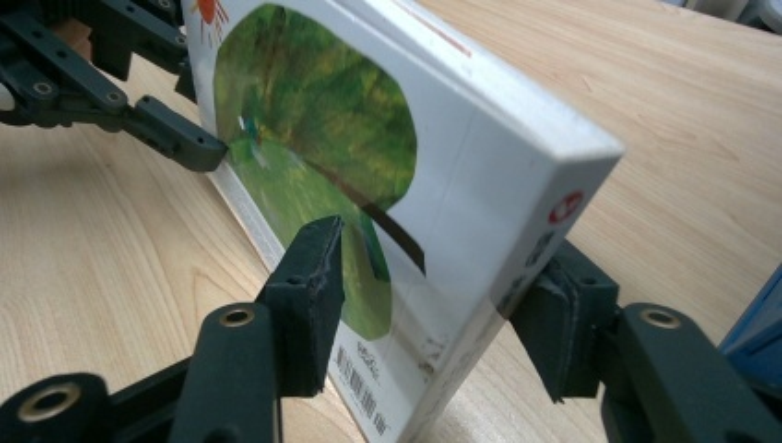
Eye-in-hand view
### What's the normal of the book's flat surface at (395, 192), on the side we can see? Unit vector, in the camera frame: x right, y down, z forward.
[-0.77, 0.24, -0.60]

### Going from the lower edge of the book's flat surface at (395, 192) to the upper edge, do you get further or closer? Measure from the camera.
Closer

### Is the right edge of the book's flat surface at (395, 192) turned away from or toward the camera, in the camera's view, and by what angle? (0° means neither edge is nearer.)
51 deg toward the camera

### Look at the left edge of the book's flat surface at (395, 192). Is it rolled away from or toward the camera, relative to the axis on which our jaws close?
Away from the camera

